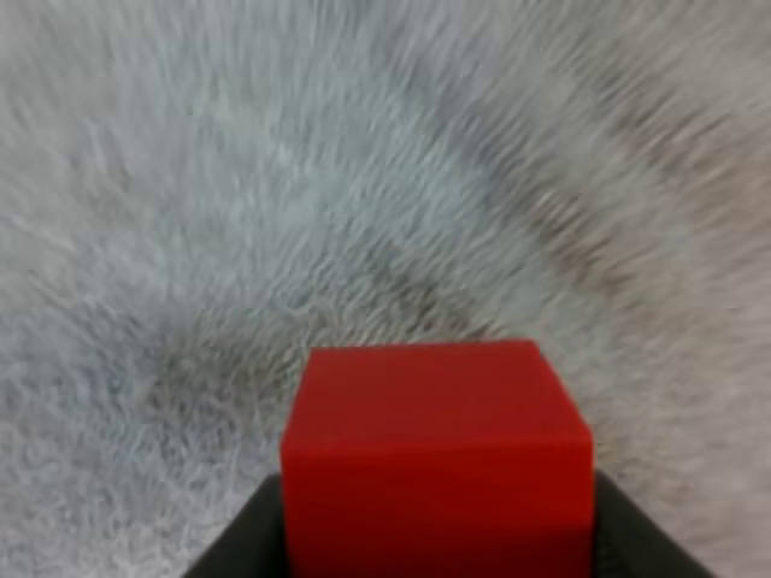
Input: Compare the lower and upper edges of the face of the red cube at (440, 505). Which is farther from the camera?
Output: lower
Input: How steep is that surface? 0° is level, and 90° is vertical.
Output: 7 degrees
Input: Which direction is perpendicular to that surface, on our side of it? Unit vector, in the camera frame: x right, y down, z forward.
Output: (0.02, 0.14, -0.99)
